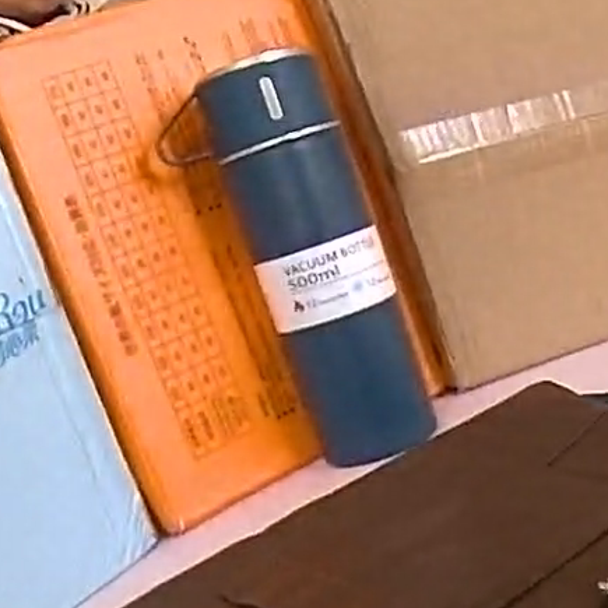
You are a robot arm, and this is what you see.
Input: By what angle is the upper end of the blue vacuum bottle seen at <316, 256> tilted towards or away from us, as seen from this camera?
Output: towards by 4°
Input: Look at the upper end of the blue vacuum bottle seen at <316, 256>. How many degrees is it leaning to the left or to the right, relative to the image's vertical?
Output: left by 20°
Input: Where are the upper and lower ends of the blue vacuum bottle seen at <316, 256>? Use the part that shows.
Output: <245, 59> and <387, 456>
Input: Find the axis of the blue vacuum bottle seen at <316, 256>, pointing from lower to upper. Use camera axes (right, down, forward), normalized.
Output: x=-0.34, y=-0.93, z=-0.11
